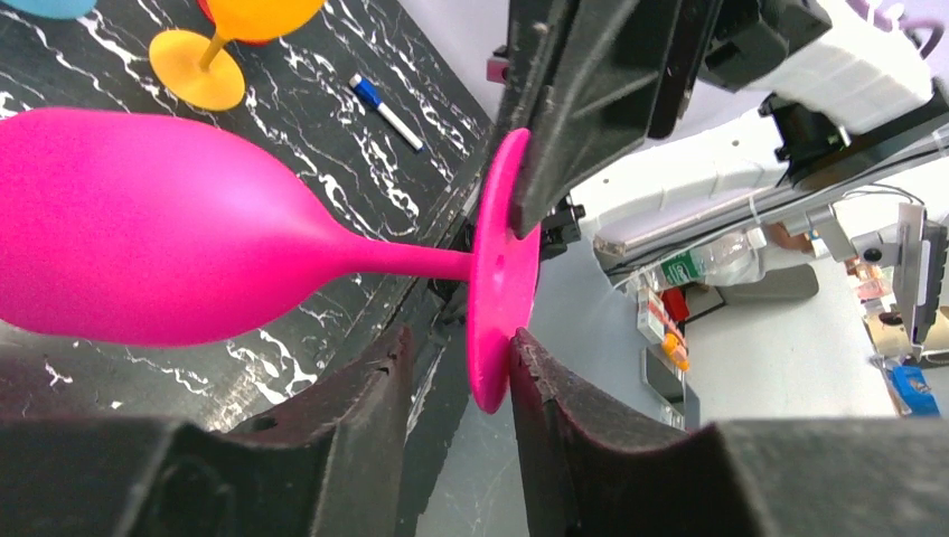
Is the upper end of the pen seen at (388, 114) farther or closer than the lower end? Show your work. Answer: Ends: upper (352, 77); lower (422, 150)
Axis, lower to upper (right, down, forward): x=-0.64, y=-0.61, z=-0.47
Result: closer
